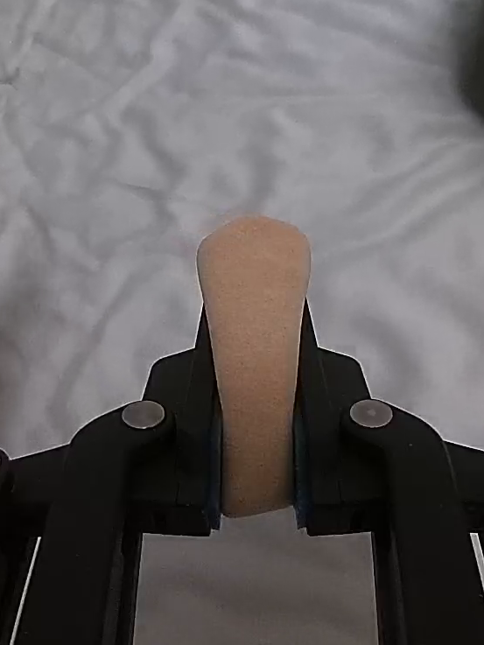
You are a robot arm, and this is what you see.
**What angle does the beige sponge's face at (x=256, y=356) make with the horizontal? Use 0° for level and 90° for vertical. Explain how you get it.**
Normal (right, down, forward): [-0.06, -0.26, -0.96]
Up: [-0.35, -0.31, -0.89]
Result: 17 degrees.

